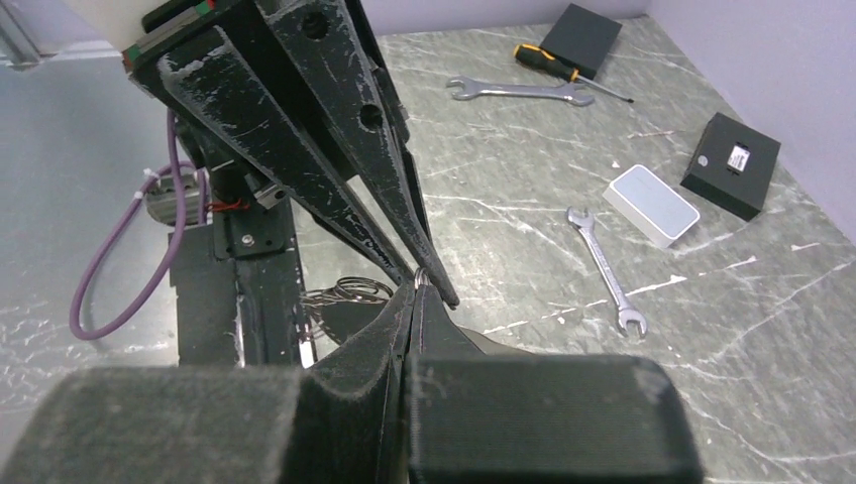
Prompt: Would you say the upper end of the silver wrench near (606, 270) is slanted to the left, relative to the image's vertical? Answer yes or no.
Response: Yes

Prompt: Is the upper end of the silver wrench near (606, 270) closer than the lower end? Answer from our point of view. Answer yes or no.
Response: No

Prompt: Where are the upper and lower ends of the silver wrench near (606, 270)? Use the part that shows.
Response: (574, 205) and (639, 339)

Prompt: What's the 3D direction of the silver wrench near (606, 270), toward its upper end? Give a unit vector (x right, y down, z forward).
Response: x=-0.22, y=-0.84, z=0.49

